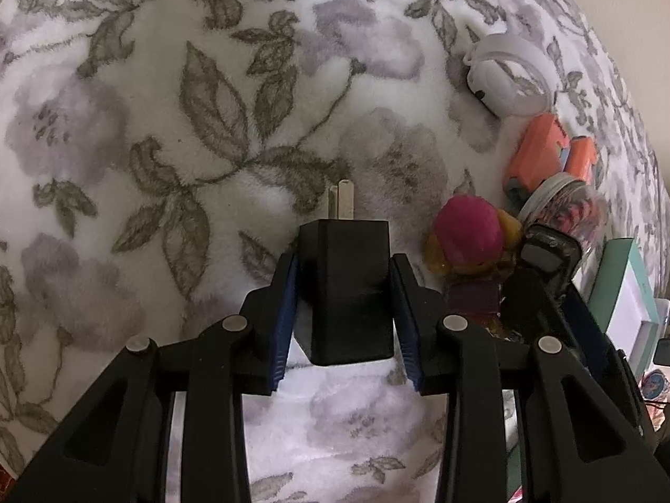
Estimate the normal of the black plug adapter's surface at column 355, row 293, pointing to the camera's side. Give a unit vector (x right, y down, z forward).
(0.32, -0.06, -0.95)
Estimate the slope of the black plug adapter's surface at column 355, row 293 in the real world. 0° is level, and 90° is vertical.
7°
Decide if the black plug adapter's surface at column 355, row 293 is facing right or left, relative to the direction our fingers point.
right
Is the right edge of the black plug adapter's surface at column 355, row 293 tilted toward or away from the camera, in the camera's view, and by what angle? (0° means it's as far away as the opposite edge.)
22° away
